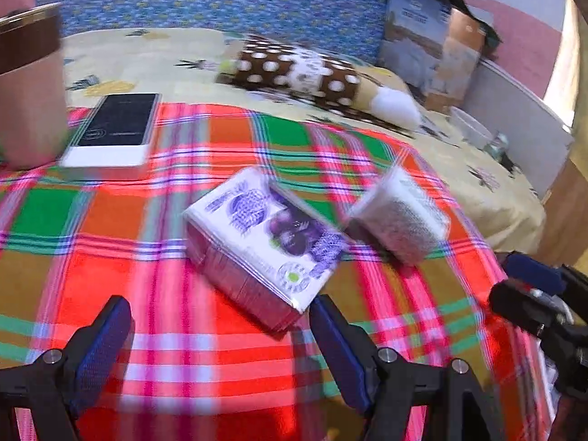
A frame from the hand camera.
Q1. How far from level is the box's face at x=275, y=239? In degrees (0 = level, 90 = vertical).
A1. 8°

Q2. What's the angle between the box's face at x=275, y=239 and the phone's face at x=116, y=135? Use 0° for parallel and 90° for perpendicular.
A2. 8°

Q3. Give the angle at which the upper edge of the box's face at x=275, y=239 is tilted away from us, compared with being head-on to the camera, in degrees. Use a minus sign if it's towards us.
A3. 32

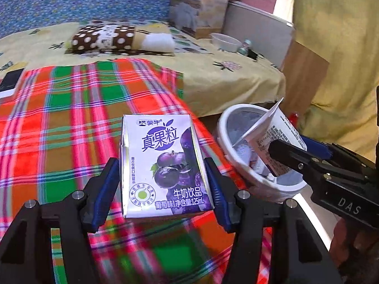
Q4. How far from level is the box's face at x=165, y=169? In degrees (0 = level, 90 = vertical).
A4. 9°

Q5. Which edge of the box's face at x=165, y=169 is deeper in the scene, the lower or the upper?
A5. The upper edge

